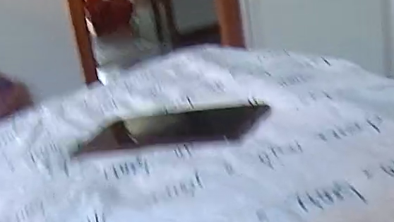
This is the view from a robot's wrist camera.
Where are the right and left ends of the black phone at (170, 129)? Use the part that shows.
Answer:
(270, 119) and (72, 145)
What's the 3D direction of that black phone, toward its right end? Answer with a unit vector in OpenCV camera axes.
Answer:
(0.90, -0.09, -0.42)
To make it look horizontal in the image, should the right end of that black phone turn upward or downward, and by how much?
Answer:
Turn it down by 7 degrees
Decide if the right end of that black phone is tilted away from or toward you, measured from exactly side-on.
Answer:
Toward
